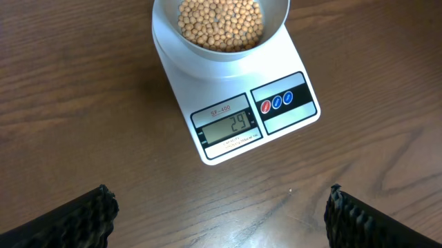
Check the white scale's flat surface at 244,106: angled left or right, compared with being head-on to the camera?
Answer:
Right
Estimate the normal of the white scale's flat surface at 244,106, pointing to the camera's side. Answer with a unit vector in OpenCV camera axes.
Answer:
[0.13, -0.03, -0.99]
